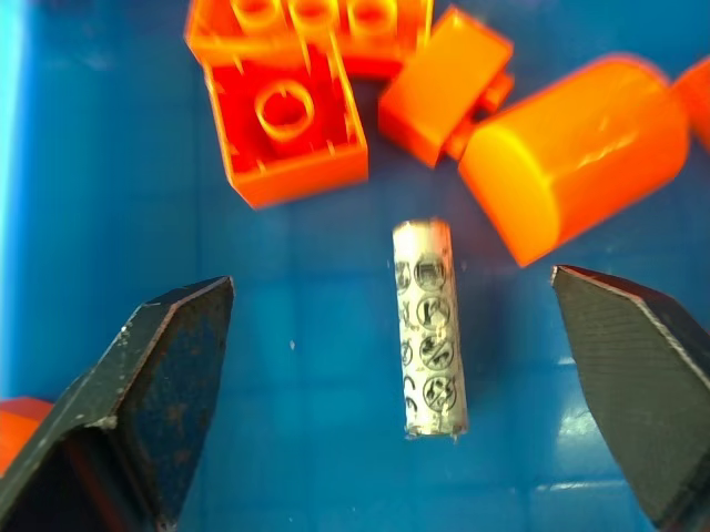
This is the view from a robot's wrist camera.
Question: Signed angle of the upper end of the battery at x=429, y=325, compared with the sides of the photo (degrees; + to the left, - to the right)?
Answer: 5

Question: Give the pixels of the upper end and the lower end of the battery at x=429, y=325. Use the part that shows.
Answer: x=420, y=219 and x=438, y=436

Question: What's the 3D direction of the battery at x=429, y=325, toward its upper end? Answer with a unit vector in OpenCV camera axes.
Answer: [-0.06, -0.99, 0.14]

